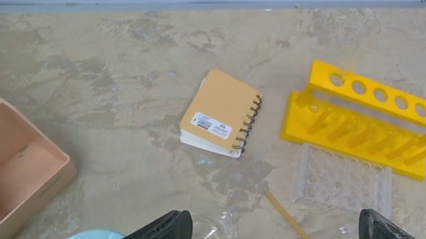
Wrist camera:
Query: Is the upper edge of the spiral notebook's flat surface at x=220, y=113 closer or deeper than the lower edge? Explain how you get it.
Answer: Normal (right, down, forward): x=0.13, y=-0.47, z=-0.87
Result: deeper
